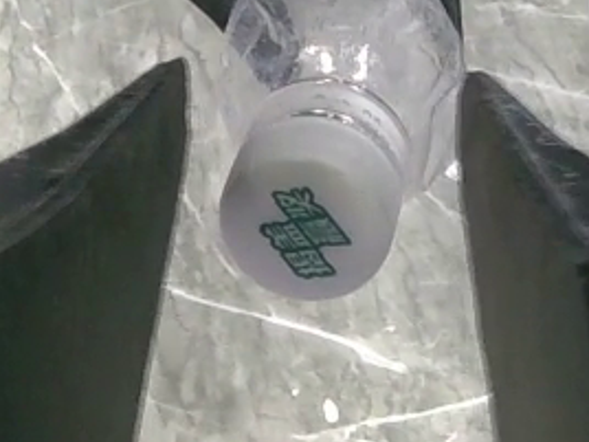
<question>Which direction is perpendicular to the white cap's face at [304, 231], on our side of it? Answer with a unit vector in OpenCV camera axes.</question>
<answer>(-0.28, 0.51, -0.82)</answer>
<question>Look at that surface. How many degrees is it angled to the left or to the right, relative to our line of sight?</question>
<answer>18 deg to the left</answer>
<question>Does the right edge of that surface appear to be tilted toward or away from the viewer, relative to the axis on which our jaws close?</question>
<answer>toward the viewer</answer>
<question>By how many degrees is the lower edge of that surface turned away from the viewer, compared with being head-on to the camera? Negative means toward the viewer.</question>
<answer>32</answer>
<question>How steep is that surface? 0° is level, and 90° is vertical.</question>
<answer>43 deg</answer>
